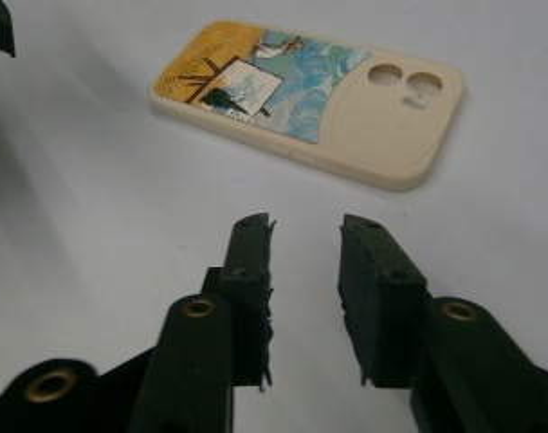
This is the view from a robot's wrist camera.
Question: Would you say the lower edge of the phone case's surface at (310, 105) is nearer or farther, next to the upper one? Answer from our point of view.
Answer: nearer

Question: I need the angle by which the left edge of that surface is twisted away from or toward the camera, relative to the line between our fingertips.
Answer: away by 10 degrees

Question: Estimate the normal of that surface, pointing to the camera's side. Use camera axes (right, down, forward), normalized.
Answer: [-0.15, -0.46, -0.88]

